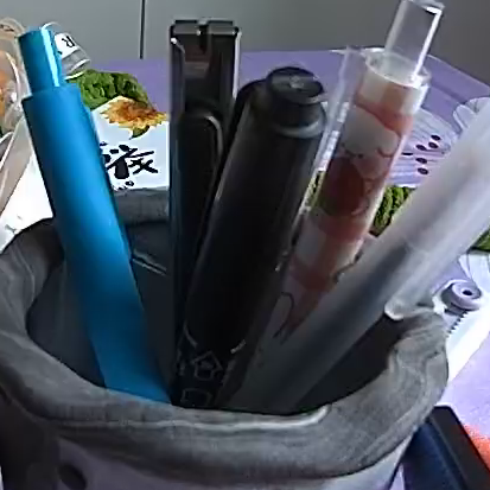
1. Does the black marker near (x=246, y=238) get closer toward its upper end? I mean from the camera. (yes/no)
Yes.
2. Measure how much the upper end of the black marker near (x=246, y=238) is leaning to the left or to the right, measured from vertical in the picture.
16 deg right.
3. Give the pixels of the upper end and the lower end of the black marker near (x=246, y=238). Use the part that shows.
(x=294, y=66) and (x=197, y=410)
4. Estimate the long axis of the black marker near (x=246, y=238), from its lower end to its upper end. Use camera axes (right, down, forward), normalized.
[0.22, -0.78, -0.59]
